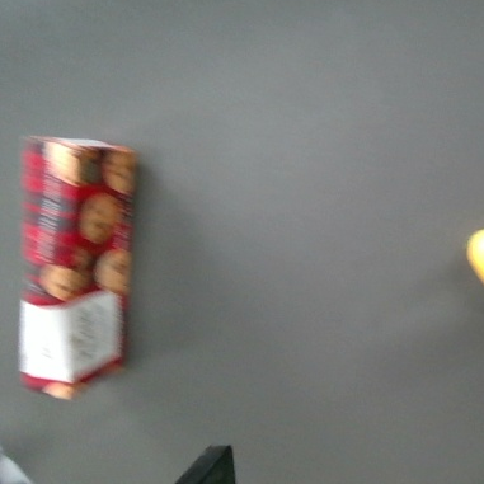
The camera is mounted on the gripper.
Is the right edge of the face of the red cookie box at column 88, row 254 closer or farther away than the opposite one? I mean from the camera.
Farther away.
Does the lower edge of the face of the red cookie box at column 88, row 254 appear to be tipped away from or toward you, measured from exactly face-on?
Away.
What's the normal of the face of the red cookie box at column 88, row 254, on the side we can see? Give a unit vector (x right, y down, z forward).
x=0.82, y=0.20, z=-0.53
